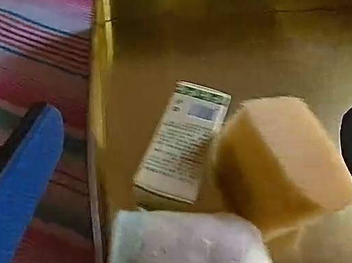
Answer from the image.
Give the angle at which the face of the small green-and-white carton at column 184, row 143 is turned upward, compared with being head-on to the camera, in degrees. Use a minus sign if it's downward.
29
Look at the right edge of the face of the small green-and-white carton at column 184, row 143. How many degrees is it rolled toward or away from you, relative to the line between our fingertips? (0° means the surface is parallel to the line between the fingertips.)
4 deg away.
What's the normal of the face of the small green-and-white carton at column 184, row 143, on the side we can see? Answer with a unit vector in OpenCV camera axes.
x=0.05, y=-0.50, z=-0.86
